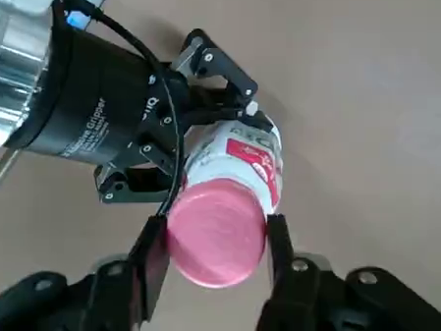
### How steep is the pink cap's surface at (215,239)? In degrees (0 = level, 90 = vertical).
6°

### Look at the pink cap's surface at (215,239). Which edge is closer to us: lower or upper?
upper

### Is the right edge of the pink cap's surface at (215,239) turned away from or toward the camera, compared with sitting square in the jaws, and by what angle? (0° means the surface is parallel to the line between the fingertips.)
2° toward

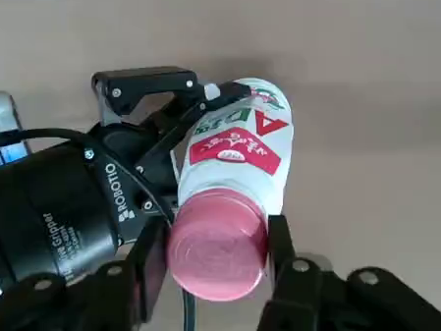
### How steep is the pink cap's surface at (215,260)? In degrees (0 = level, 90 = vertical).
8°

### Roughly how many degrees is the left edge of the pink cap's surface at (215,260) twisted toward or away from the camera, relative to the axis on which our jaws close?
1° away

